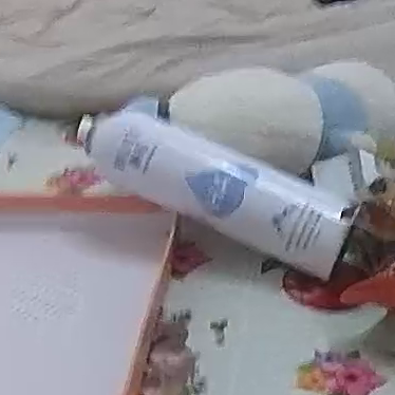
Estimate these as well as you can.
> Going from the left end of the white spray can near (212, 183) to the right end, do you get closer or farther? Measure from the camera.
closer
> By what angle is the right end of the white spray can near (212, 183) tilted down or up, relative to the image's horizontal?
26° down
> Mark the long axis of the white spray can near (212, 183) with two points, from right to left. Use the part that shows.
(343, 248) and (81, 121)
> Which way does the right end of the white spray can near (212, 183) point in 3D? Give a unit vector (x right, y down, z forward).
x=0.85, y=0.43, z=-0.31
